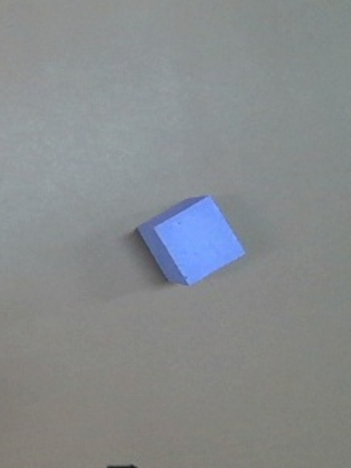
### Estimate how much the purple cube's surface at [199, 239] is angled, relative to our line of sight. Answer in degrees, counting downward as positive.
0

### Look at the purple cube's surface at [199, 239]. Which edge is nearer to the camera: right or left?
Left

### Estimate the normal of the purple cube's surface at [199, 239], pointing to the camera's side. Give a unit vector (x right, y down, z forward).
x=0.26, y=-0.01, z=-0.96

